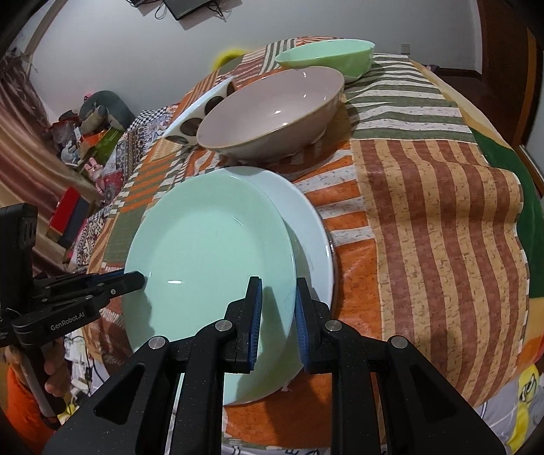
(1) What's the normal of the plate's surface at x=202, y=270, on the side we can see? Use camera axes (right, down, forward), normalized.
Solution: (-0.37, -0.34, -0.87)
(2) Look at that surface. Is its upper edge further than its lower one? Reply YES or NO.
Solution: YES
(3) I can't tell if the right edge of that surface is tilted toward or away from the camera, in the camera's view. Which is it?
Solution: toward the camera
